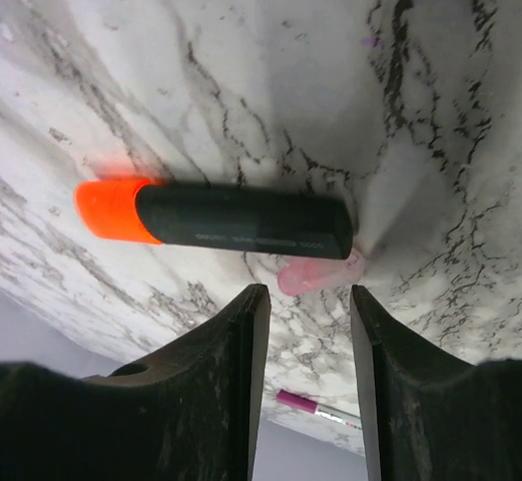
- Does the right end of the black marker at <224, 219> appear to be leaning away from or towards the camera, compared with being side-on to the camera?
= Towards
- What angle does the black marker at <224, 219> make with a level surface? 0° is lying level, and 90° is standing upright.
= 2 degrees
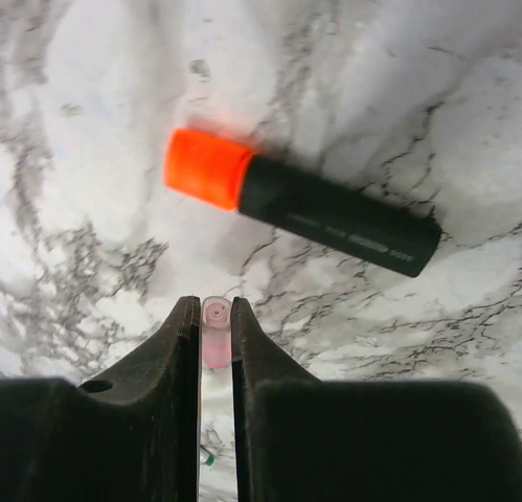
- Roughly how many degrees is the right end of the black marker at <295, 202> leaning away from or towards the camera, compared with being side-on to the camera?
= 6 degrees towards
